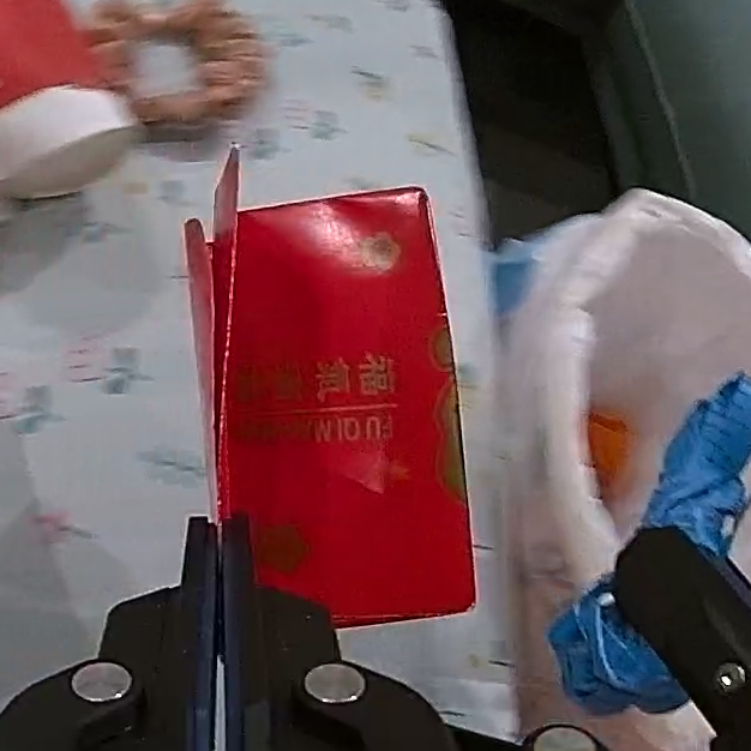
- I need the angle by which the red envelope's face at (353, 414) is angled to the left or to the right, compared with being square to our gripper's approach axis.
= Left by 16 degrees.
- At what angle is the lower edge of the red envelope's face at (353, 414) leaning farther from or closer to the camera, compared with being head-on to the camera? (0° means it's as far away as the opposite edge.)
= Closer by 2 degrees.
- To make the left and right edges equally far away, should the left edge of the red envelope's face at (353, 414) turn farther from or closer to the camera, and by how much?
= Turn it closer to the camera by 4 degrees.
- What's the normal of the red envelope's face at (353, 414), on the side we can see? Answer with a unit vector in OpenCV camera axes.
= x=-0.03, y=-0.09, z=-0.99
